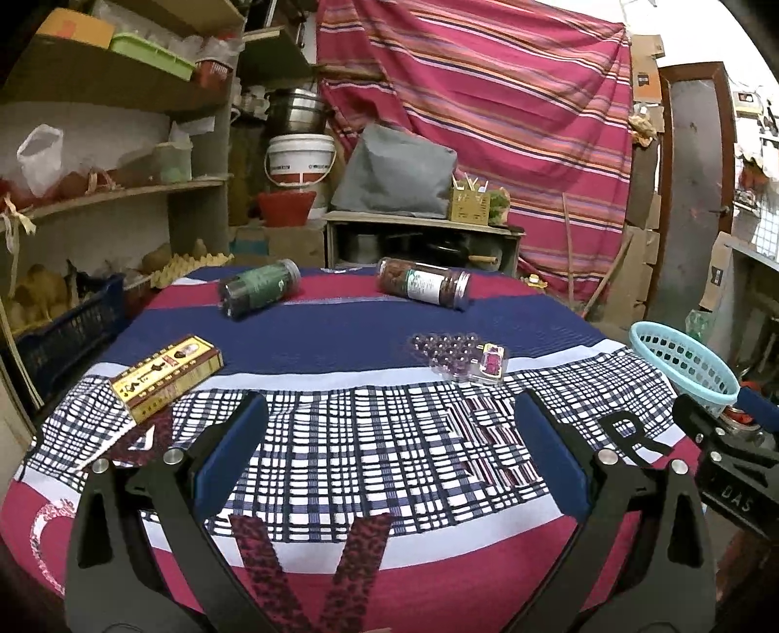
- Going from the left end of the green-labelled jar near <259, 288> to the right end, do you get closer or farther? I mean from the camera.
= farther
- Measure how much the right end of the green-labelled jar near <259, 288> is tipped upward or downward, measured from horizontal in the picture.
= 23° upward
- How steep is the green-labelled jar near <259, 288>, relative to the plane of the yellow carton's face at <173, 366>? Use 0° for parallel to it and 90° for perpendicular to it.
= 4°
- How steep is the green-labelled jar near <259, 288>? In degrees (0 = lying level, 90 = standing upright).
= 3°
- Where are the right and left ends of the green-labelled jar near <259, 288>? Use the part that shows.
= <299, 272> and <219, 306>
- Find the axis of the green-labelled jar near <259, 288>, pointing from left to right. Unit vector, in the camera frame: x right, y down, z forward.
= [0.53, -0.38, 0.76]
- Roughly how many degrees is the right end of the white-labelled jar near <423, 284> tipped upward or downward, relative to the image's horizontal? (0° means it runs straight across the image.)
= 11° downward
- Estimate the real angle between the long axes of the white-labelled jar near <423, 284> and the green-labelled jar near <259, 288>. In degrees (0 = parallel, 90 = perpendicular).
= 87°
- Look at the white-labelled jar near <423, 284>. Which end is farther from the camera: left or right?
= the left end
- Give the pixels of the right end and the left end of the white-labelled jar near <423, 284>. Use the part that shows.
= <470, 293> and <375, 275>
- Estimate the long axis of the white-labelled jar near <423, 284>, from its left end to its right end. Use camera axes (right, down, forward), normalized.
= [0.87, 0.22, -0.43]
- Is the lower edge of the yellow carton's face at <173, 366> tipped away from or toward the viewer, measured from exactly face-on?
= toward the viewer
